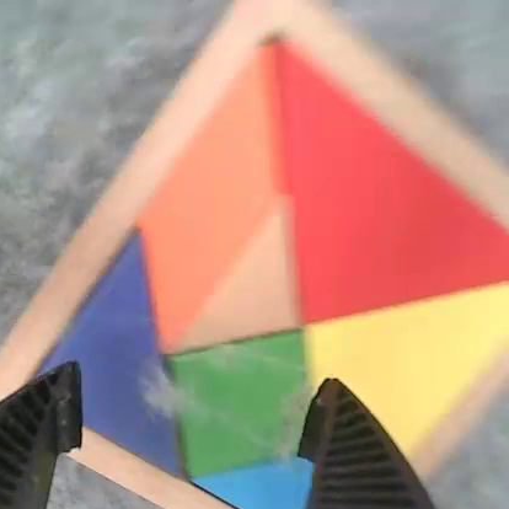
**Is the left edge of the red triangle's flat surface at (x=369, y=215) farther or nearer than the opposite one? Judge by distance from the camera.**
nearer

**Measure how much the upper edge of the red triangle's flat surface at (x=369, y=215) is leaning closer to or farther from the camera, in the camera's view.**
7 degrees closer

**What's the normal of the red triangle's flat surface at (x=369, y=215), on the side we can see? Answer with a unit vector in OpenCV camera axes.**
(0.33, 0.17, -0.93)

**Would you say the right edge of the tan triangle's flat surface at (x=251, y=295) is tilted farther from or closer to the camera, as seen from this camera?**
farther

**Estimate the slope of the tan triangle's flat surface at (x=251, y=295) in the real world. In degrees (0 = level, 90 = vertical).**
4 degrees

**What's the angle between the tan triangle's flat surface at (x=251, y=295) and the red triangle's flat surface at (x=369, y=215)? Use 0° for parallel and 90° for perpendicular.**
4 degrees

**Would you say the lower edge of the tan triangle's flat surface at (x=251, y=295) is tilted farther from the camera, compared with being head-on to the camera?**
yes

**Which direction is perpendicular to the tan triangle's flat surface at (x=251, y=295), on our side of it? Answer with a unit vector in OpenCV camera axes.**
(0.26, 0.20, -0.95)

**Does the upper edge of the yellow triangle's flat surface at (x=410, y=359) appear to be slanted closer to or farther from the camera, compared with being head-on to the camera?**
closer

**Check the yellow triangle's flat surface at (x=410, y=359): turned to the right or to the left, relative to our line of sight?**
right

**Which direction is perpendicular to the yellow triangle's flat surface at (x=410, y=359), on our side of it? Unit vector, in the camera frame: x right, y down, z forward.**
(0.33, 0.17, -0.93)

